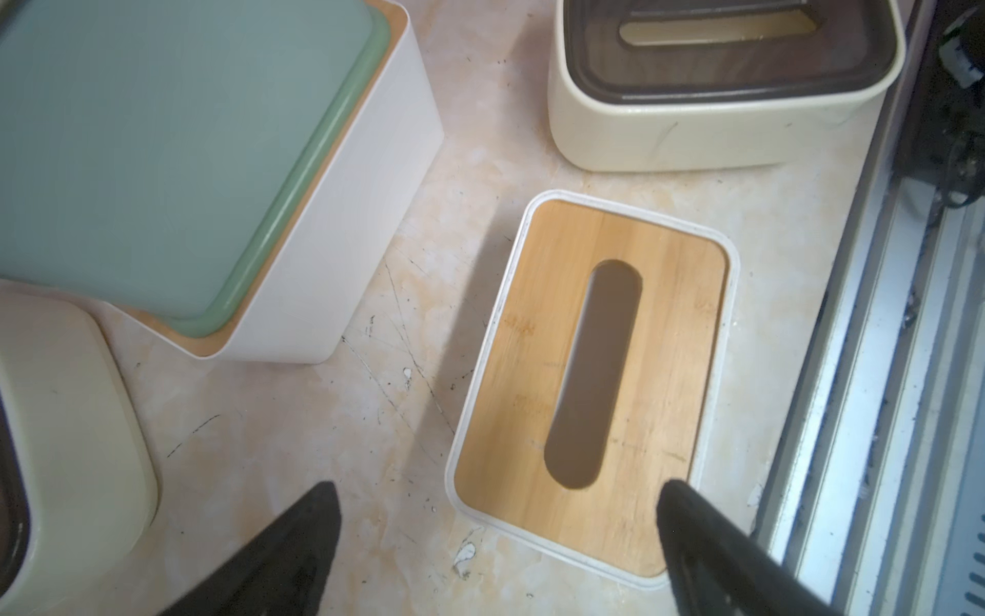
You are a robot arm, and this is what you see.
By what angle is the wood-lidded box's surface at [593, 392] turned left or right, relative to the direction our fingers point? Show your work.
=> Normal (right, down, forward): x=-0.08, y=-0.21, z=-0.97
Fingers: x=0.01, y=-0.46, z=0.89
Result: left by 5 deg
